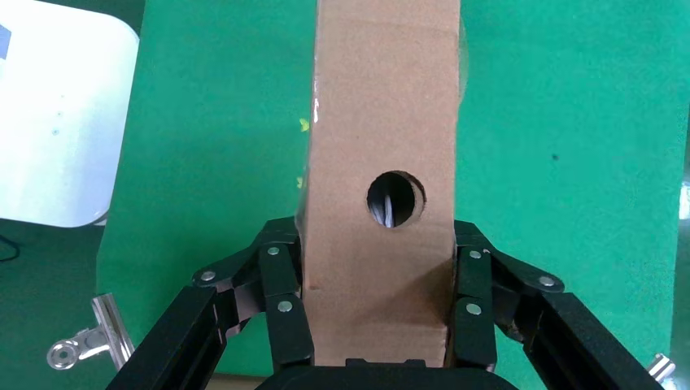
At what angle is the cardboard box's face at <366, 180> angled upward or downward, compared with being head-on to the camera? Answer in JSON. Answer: {"direction": "up", "degrees": 4}
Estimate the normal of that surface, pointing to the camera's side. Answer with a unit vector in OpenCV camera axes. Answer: x=0.06, y=-0.02, z=-1.00
